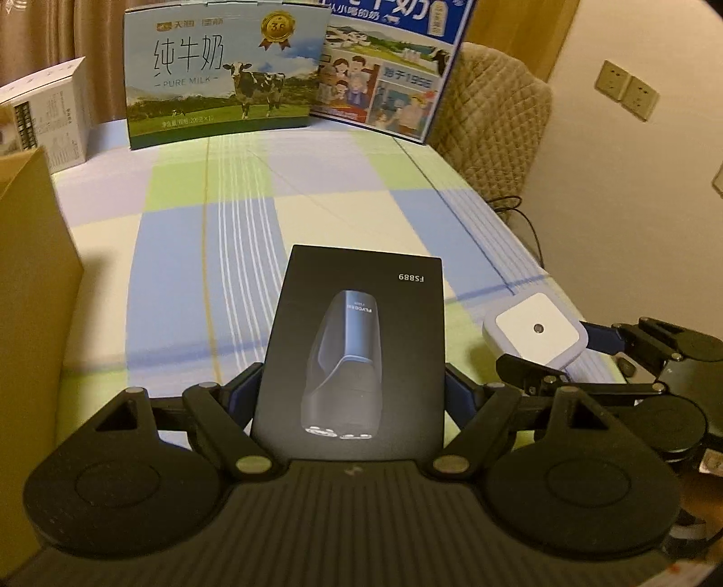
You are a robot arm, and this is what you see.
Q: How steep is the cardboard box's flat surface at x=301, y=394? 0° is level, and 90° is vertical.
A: 13°
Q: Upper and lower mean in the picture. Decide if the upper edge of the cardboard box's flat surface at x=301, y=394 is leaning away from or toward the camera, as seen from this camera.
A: away
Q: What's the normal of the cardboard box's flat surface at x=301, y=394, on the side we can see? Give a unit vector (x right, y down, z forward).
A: (0.05, -0.54, -0.84)
